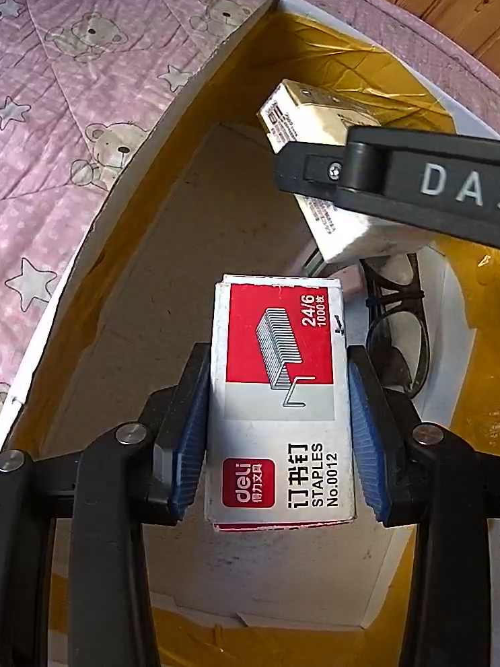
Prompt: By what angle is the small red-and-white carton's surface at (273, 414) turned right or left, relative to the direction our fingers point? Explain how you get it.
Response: Normal (right, down, forward): x=0.01, y=-0.31, z=-0.95
Fingers: x=0.05, y=-0.45, z=0.89
Result: right by 5 deg

